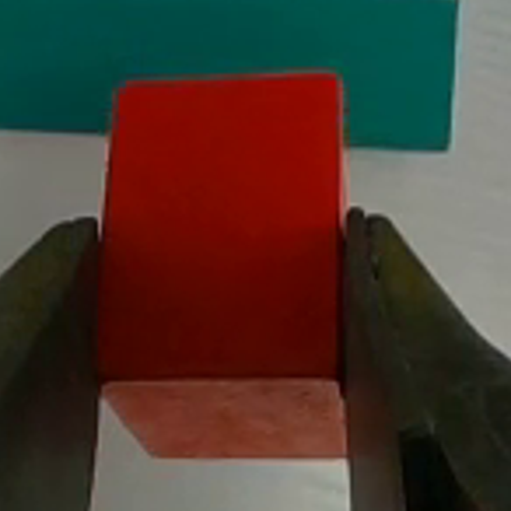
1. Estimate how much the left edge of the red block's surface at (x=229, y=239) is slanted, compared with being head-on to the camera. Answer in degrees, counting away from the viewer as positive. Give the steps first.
Normal (right, down, forward): (-0.12, -0.45, -0.89)
Result: 9
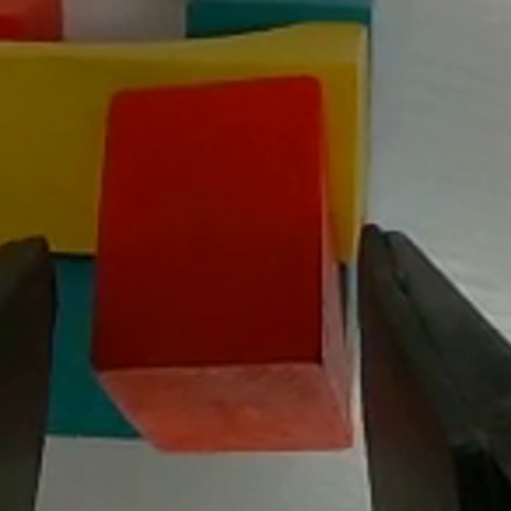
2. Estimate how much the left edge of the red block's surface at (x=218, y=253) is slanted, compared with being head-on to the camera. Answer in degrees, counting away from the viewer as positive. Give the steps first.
Normal (right, down, forward): (-0.15, -0.34, -0.93)
Result: 11
